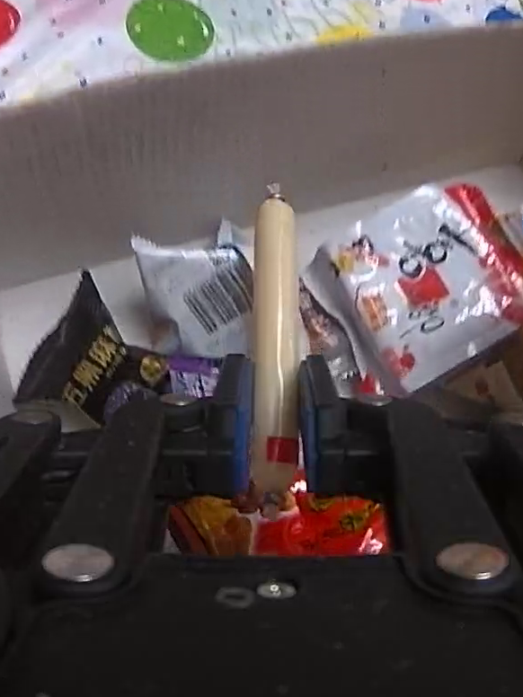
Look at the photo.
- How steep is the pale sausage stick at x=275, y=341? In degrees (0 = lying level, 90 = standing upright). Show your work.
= Ends: lower x=276, y=497; upper x=275, y=184
Axis, upper to lower (right, down, forward): [-0.01, 0.88, -0.47]
Up: [0.15, -0.28, -0.95]
Result: 11 degrees.
